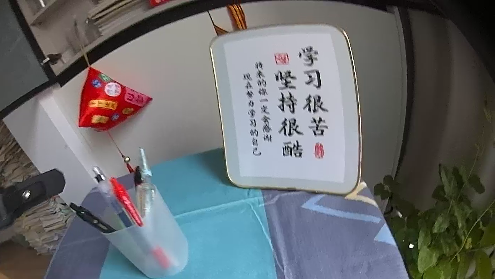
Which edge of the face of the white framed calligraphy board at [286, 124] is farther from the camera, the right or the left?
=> Left
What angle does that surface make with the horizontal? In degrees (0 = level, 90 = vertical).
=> 65°
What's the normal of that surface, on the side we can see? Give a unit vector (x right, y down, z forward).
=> (-0.31, 0.07, -0.95)
